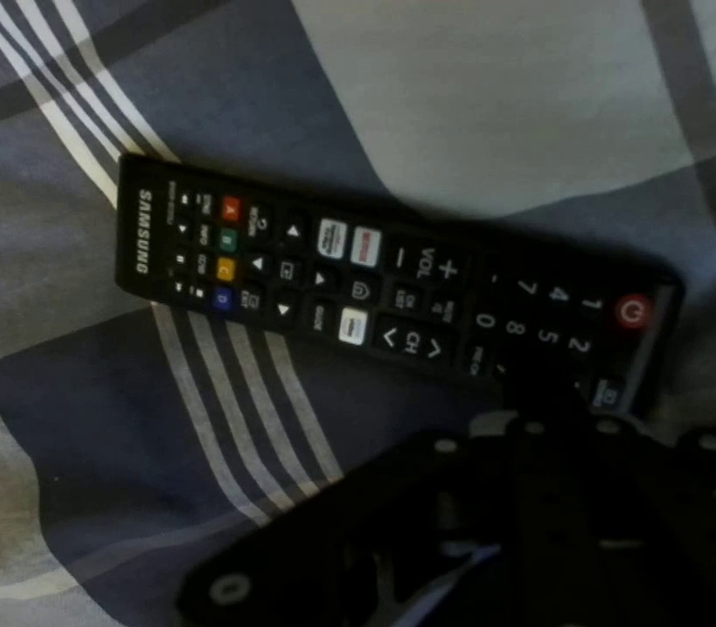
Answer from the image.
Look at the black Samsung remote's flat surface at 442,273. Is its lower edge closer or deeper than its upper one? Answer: deeper
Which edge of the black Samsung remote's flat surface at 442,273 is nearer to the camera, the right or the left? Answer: right
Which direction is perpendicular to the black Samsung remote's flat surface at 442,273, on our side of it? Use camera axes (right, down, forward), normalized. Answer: [-0.33, 0.27, -0.91]
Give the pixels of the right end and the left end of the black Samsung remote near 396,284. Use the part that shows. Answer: 672,336 and 107,229
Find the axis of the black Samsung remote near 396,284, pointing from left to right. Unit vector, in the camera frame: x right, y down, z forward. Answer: [0.94, 0.19, -0.28]
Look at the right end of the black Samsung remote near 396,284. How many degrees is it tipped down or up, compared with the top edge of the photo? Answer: down by 11 degrees
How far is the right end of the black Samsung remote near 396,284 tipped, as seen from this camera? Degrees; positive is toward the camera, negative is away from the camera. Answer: 16
